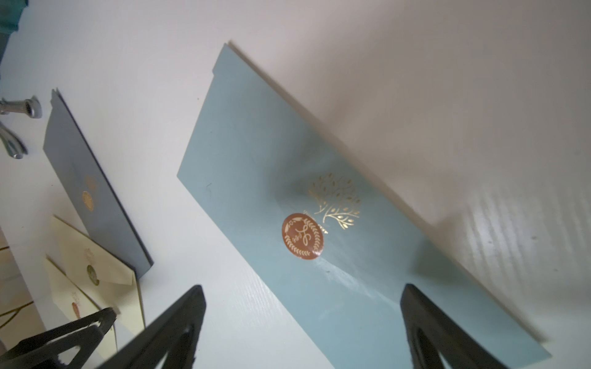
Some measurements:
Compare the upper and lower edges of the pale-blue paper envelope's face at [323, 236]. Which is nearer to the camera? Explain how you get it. Normal (right, down, forward): [-0.42, 0.21, -0.88]
Result: upper
